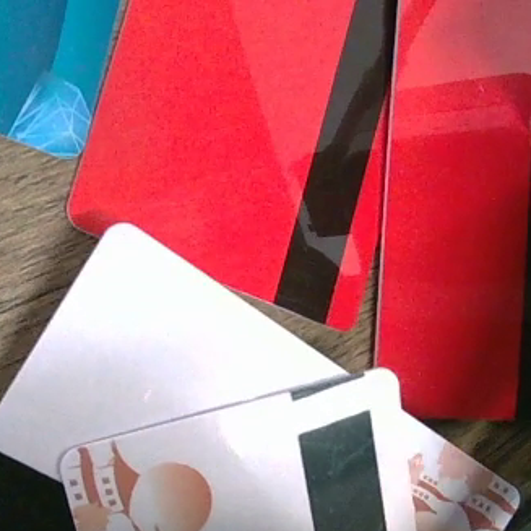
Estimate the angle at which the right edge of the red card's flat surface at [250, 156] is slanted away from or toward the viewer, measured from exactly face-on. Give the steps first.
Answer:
Normal (right, down, forward): (0.48, -0.12, -0.87)
Result: away by 28°
